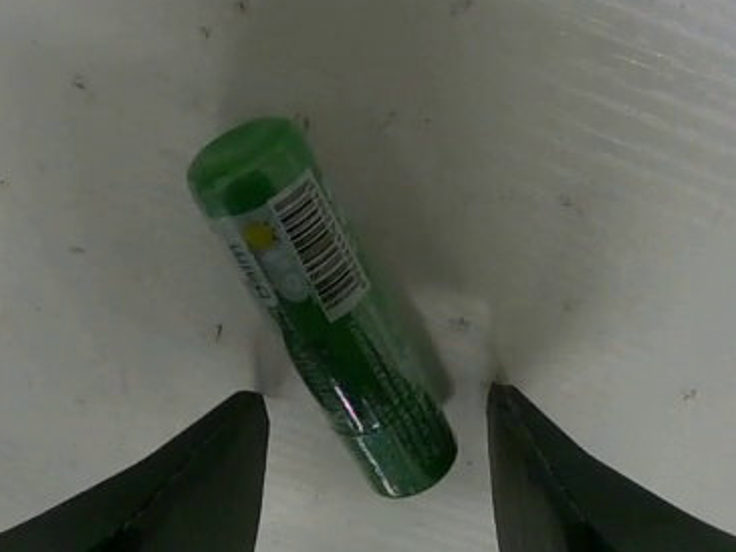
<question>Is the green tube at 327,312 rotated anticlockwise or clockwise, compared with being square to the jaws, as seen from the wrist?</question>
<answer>Anticlockwise.</answer>
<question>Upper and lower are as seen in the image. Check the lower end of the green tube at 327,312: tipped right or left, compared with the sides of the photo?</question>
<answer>Right.</answer>
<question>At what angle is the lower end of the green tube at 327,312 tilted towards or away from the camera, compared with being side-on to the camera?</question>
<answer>31° away.</answer>
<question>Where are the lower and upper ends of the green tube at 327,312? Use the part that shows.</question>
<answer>427,487 and 226,133</answer>
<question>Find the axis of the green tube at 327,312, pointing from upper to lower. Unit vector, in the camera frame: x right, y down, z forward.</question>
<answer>(0.41, 0.79, 0.46)</answer>
